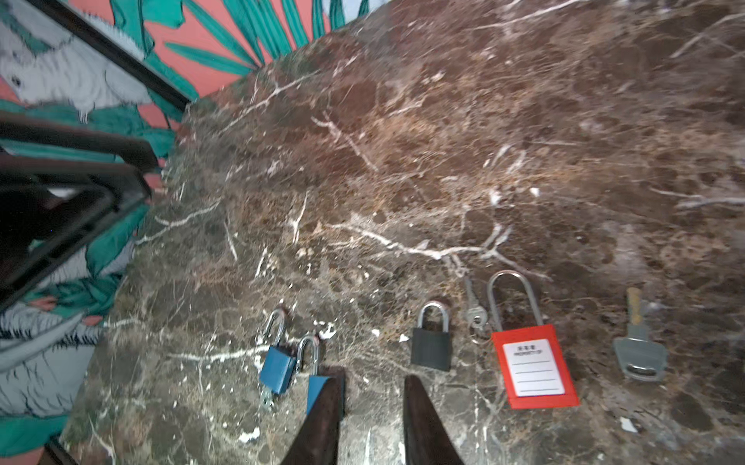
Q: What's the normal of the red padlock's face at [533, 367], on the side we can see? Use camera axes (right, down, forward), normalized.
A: x=-0.46, y=-0.34, z=-0.82
